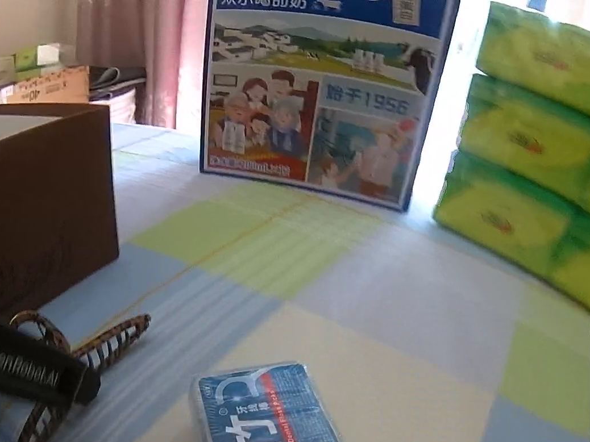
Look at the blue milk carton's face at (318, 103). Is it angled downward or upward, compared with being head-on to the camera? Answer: Down.
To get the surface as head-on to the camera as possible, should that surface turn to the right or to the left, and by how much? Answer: Turn it right by 11 degrees.
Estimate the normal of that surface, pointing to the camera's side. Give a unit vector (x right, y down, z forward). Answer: x=-0.24, y=0.40, z=-0.88
